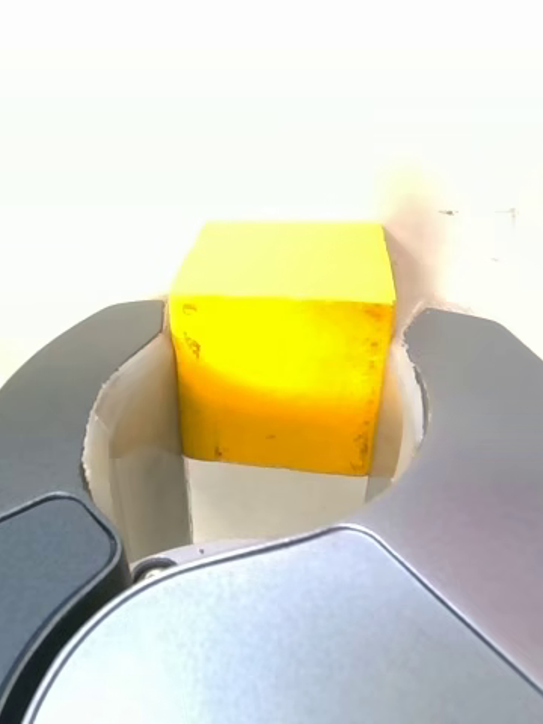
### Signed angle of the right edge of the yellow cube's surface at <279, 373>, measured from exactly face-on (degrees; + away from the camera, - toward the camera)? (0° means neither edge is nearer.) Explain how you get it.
Normal (right, down, forward): [-0.09, 0.47, -0.88]
Result: -5

